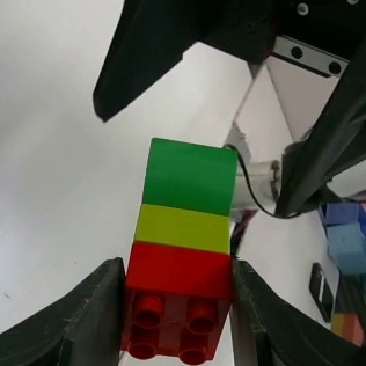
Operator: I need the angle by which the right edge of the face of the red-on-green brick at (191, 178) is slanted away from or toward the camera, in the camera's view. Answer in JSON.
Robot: {"direction": "away", "degrees": 5}
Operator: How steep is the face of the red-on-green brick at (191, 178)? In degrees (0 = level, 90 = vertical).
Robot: 53 degrees
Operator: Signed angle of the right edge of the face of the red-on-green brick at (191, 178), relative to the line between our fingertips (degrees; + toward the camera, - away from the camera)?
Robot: -5
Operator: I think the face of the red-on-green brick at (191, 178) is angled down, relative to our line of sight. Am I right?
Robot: No
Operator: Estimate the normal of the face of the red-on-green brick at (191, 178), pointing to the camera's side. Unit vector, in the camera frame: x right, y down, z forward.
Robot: x=0.06, y=-0.25, z=-0.97
